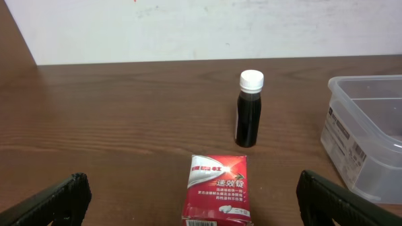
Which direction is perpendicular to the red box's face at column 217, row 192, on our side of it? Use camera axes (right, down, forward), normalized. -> x=-0.05, y=-0.79, z=-0.61
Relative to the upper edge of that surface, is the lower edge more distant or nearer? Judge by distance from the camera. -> Nearer
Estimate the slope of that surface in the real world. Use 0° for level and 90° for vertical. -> 1 degree
